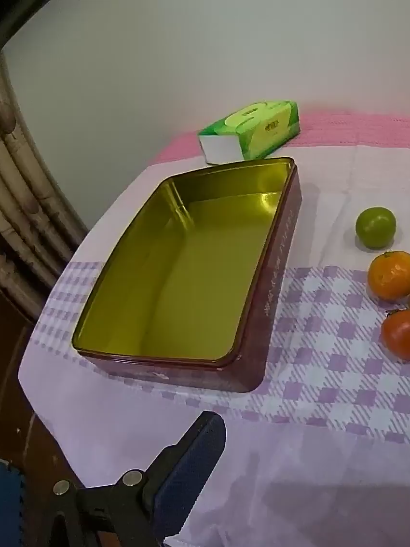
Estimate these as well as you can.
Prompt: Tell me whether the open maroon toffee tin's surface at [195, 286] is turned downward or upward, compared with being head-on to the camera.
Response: Up.

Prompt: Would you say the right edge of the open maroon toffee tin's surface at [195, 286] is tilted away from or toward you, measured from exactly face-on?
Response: Toward.

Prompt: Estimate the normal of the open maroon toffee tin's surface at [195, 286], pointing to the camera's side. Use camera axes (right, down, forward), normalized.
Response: (-0.40, -0.63, -0.66)

